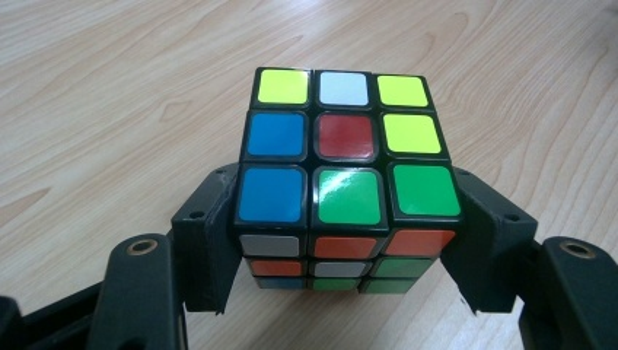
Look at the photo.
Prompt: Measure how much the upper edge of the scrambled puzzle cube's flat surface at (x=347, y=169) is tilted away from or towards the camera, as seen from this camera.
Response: 31° away.

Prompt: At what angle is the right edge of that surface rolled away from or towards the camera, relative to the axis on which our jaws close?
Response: 1° away.

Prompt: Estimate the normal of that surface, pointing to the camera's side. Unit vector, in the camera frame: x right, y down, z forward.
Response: (0.02, -0.50, -0.87)

